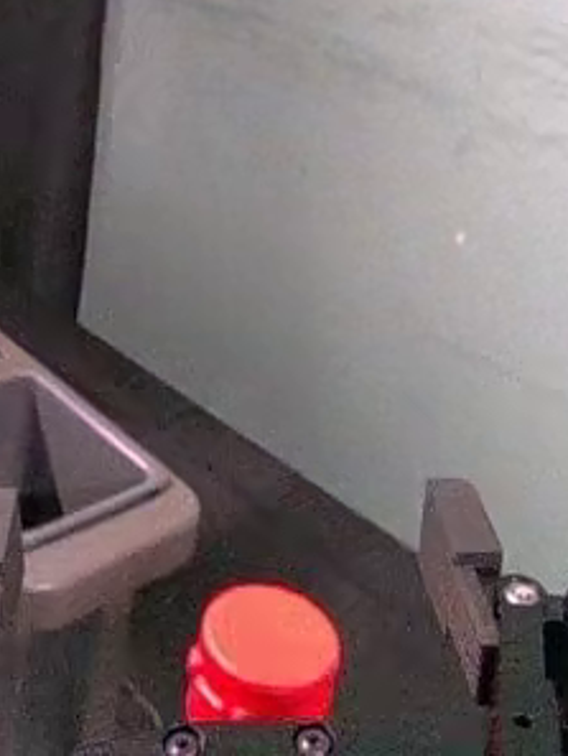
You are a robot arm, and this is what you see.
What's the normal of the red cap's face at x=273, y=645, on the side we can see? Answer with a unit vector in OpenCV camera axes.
(0.11, -0.82, -0.56)
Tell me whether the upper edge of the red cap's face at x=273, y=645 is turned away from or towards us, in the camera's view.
away
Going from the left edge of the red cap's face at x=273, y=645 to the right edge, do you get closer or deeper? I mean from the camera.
deeper
